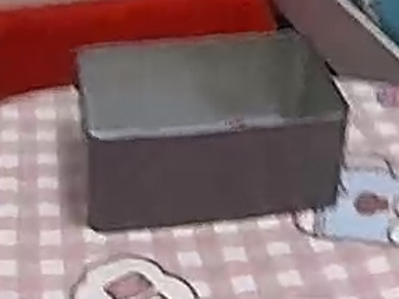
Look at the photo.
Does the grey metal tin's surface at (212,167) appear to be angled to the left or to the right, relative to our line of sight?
Right

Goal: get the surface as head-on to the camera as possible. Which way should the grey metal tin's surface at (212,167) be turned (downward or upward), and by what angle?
Turn it 38° up

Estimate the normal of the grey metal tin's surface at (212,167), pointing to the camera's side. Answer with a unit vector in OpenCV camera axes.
x=0.19, y=0.59, z=-0.79

